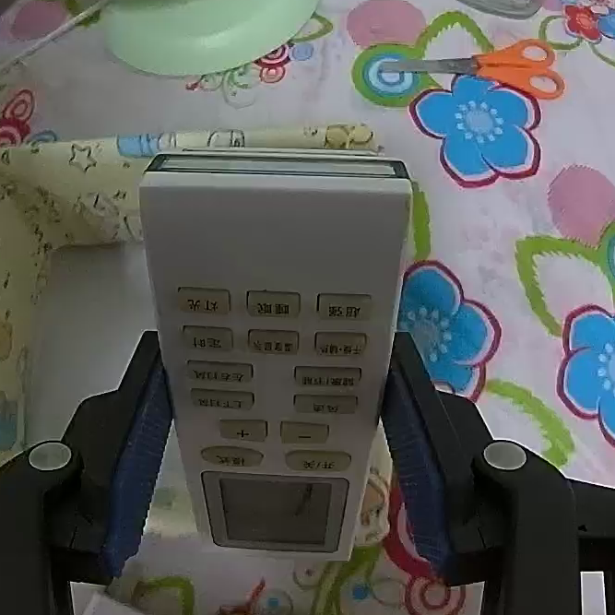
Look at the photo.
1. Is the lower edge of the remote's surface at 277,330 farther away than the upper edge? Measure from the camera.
Yes
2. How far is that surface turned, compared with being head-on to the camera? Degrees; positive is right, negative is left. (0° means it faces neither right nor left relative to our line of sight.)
-4
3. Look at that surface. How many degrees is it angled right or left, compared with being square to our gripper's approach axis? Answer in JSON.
{"direction": "left", "degrees": 3}
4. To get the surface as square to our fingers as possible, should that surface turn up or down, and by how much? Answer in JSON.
{"turn": "up", "degrees": 6}
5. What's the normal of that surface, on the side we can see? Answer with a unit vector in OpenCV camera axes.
(-0.01, 0.52, -0.85)
